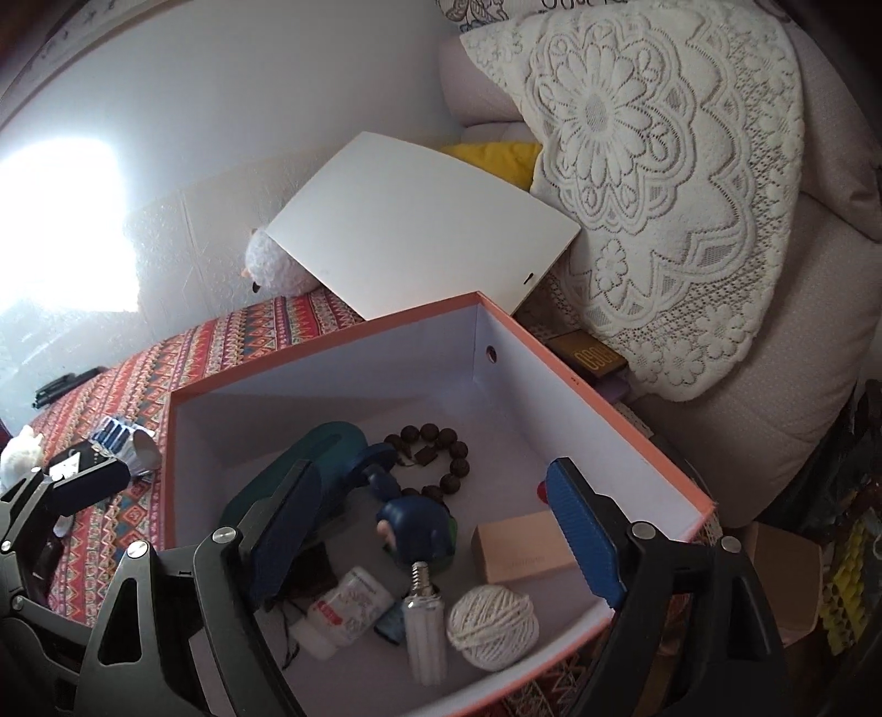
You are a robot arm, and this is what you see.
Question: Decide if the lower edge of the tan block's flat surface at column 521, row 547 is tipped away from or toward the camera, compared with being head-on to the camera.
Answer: Toward

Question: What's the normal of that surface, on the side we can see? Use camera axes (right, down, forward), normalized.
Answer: (0.01, -0.75, -0.67)

